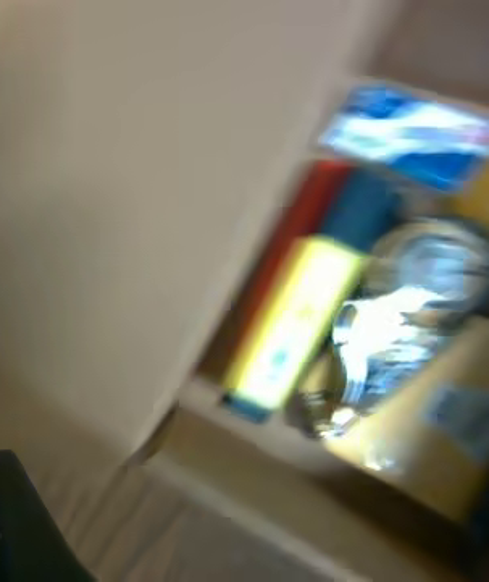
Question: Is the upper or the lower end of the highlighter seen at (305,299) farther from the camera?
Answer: upper

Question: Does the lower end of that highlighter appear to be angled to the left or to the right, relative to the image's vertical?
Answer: left

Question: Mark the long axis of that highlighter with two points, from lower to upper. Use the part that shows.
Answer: (235,411) and (382,173)

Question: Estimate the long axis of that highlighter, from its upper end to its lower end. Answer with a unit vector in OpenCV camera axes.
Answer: [-0.47, 0.87, -0.11]

